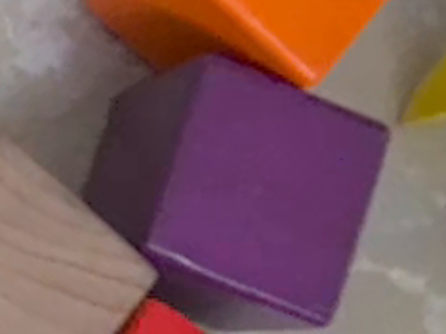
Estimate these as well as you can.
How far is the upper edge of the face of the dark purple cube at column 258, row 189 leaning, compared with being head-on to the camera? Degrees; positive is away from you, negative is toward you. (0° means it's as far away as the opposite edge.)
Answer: 8
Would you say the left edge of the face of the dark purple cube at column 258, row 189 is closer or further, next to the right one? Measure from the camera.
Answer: Closer
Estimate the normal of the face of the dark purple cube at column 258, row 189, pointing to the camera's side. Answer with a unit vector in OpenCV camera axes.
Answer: x=0.42, y=-0.13, z=-0.90
